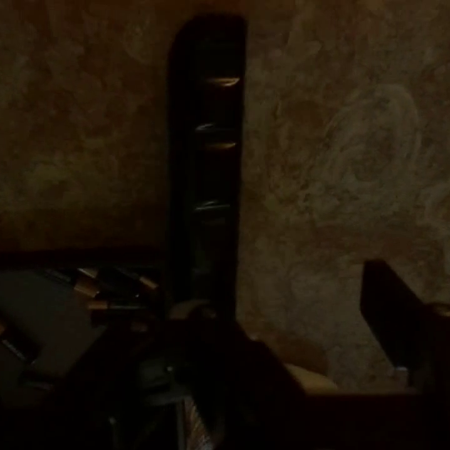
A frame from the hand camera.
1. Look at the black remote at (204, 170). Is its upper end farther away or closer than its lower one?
Closer
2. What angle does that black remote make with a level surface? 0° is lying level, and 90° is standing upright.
7°
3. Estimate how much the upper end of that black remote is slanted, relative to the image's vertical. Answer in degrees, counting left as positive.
-1
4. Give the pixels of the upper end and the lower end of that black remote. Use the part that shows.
(208, 13) and (202, 315)
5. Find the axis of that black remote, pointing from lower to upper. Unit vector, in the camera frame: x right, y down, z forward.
(0.03, -0.96, -0.26)
